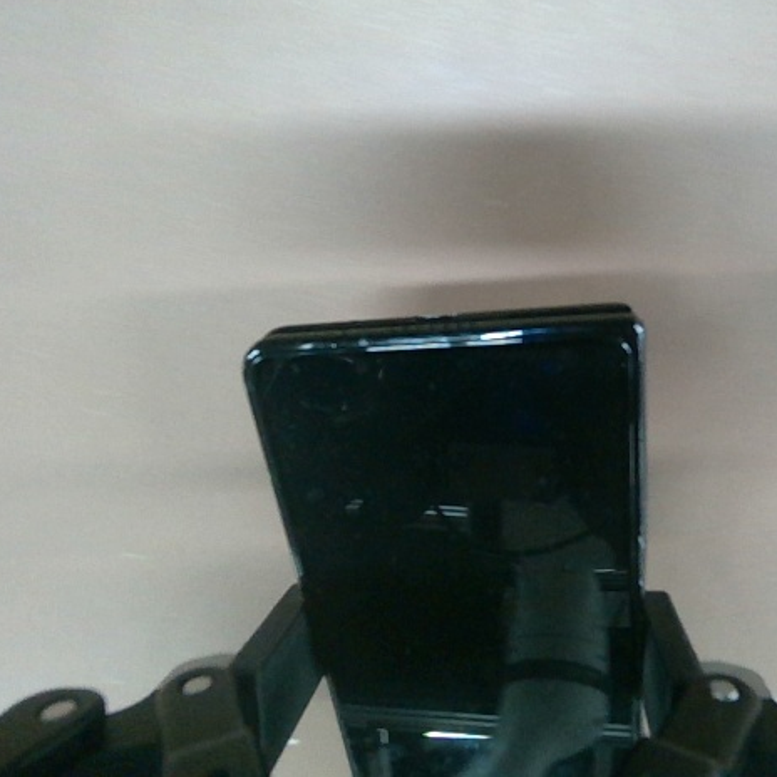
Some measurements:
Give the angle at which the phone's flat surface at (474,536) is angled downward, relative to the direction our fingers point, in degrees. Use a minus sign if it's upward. 14
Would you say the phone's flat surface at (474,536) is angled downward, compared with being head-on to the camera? yep
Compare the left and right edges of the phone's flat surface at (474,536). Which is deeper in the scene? left
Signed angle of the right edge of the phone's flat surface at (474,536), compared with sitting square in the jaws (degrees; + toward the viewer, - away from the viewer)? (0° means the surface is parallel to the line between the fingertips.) 4
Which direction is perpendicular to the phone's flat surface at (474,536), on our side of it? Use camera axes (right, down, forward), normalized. (-0.25, 0.37, -0.89)
